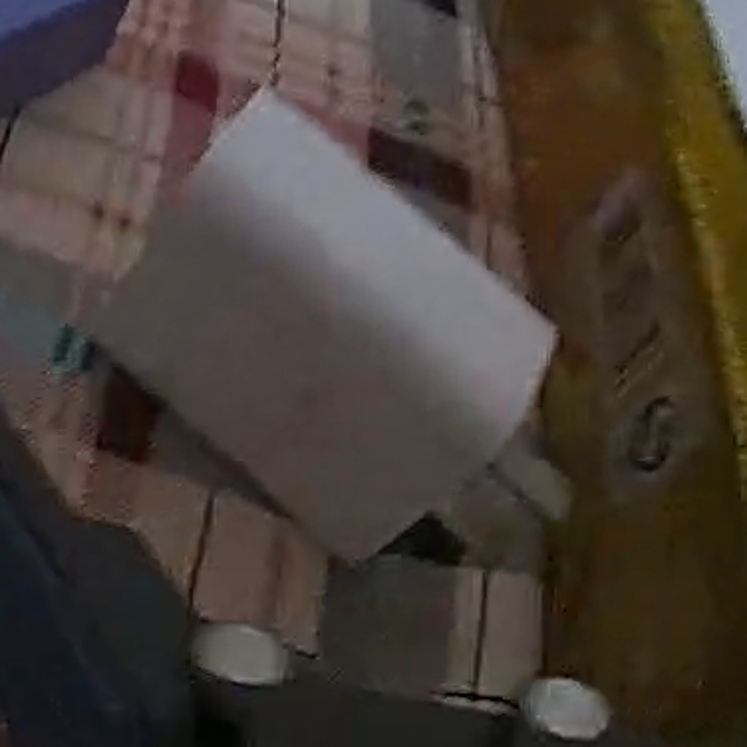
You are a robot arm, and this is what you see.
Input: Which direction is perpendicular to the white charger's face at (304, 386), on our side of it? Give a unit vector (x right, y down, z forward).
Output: x=-0.38, y=0.60, z=-0.70
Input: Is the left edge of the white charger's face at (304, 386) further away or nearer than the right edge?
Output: further away
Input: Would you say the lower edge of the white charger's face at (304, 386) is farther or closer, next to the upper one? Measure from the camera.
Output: farther
